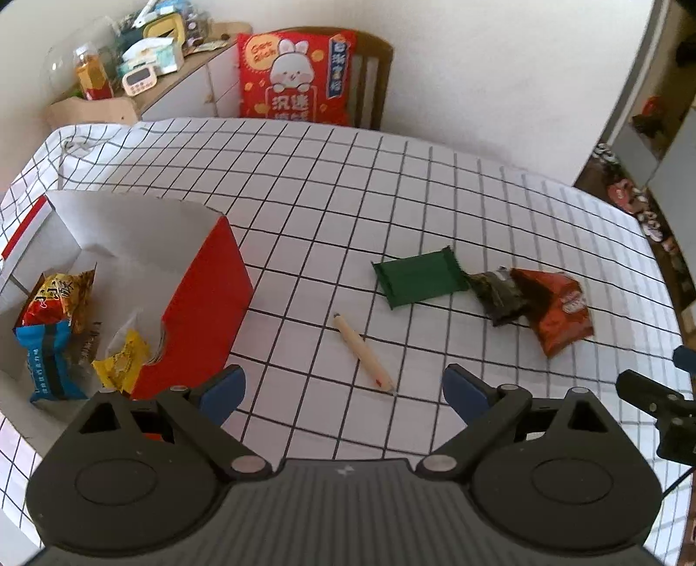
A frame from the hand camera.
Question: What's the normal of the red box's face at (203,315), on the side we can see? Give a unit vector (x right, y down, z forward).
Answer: x=0.97, y=0.21, z=-0.12

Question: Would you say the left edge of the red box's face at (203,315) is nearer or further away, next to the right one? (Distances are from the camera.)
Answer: Nearer

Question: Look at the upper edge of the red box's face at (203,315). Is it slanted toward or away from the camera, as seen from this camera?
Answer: Toward

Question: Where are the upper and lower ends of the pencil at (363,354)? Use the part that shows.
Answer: (334,314) and (393,393)

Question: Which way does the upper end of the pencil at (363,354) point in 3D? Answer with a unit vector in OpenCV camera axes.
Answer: x=-0.55, y=-0.69, z=0.47

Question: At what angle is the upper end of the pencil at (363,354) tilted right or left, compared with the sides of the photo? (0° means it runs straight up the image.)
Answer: 36° left

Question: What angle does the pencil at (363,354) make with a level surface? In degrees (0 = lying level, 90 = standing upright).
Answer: 3°

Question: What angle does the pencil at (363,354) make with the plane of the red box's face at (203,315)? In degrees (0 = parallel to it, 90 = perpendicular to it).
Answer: 47°

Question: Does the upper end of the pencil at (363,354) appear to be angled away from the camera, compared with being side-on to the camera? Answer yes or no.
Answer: Yes

